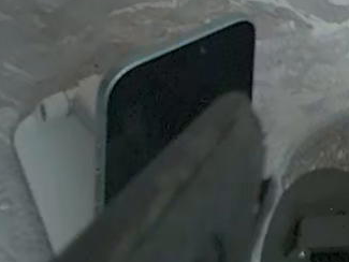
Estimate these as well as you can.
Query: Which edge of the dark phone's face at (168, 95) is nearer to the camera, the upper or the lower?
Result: upper
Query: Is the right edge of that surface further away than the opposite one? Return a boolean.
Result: true
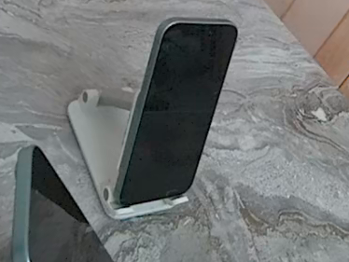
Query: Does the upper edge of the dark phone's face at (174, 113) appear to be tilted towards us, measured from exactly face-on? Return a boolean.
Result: true
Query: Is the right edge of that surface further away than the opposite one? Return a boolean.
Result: true
